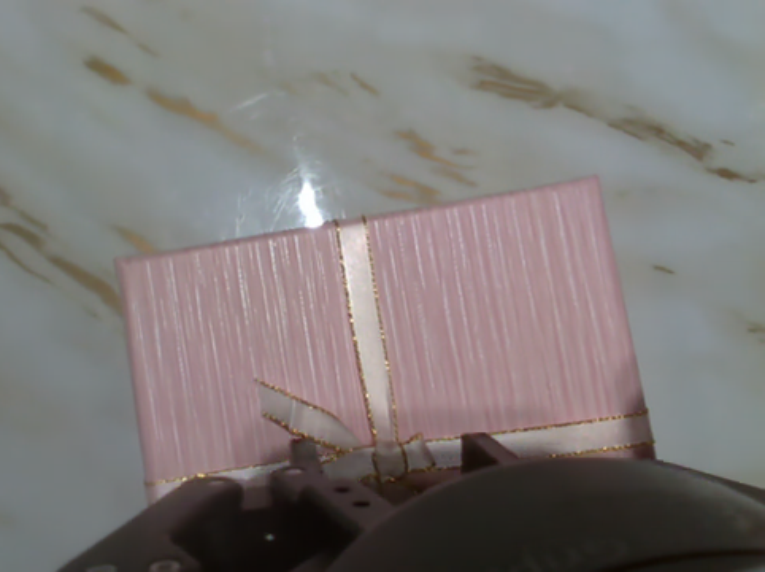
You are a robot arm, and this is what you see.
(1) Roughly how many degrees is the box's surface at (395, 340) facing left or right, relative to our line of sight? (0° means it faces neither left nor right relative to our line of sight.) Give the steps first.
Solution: Normal (right, down, forward): [0.14, -0.08, -0.99]
Result: right by 9 deg
